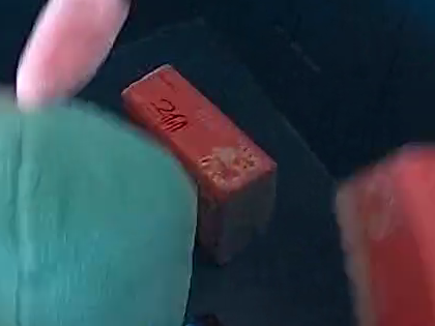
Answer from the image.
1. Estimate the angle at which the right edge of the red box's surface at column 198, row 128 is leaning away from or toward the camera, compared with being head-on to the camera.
0°
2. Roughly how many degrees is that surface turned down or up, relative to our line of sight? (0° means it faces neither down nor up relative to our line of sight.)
up by 39°
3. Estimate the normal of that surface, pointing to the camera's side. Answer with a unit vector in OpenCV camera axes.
(0.04, -0.59, -0.81)
